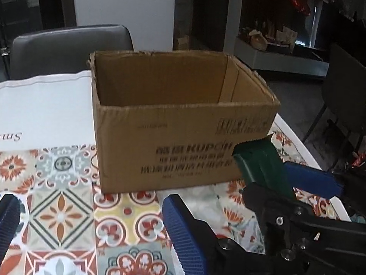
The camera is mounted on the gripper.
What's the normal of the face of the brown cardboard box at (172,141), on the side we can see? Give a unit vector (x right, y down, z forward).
[0.28, 0.69, -0.67]
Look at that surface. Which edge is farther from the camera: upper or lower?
lower
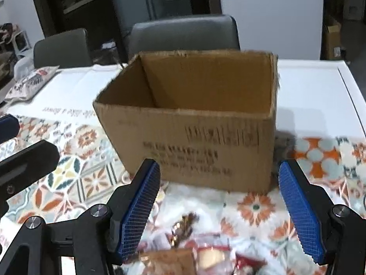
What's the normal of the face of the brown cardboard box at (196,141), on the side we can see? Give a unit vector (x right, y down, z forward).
[-0.33, 0.72, -0.62]
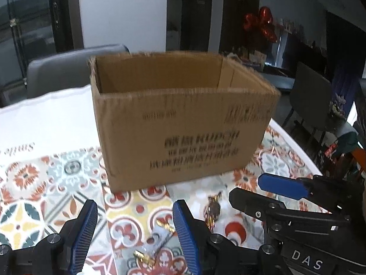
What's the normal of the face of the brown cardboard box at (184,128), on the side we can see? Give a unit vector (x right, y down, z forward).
[0.35, 0.65, -0.67]
